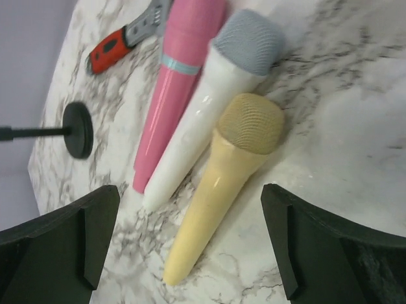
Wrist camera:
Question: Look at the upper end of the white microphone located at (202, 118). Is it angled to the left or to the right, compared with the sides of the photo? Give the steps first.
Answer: Ends: upper (264, 16); lower (147, 210)
Result: to the right

